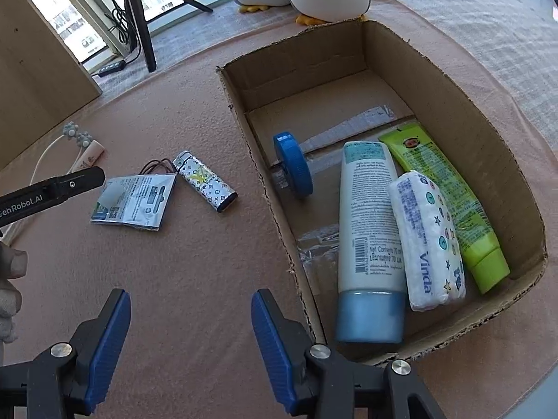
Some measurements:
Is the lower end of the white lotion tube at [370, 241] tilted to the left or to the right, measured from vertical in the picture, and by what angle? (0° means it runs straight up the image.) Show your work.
Ends: lower [368, 343]; upper [357, 140]
Result: 3 degrees to the right

